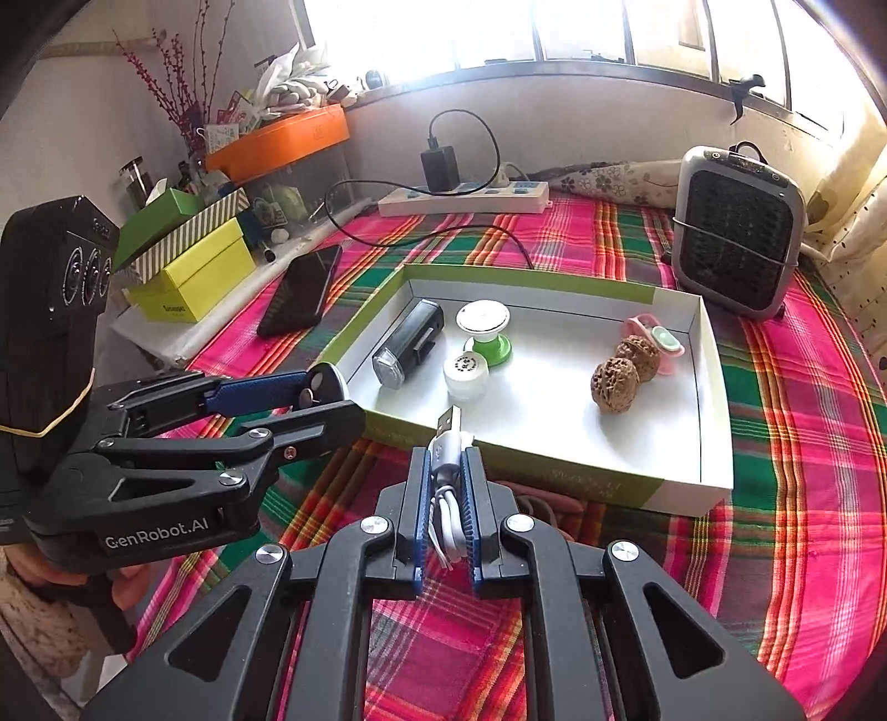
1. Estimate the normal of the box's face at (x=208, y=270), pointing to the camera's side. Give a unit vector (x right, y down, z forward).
x=0.92, y=0.15, z=-0.35
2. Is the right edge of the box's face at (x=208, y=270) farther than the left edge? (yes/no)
Yes
